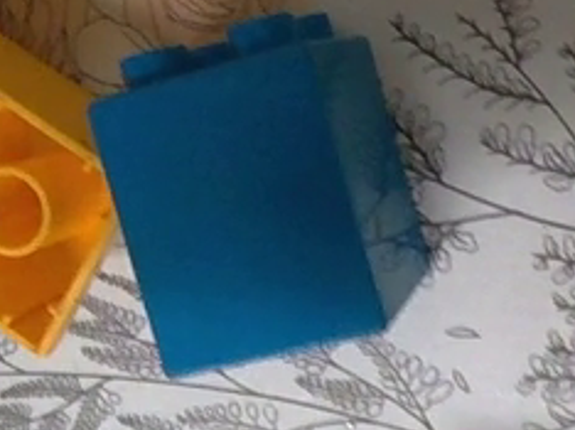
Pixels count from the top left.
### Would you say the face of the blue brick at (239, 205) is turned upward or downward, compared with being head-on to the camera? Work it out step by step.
Normal (right, down, forward): [-0.32, 0.21, -0.93]
Result: downward

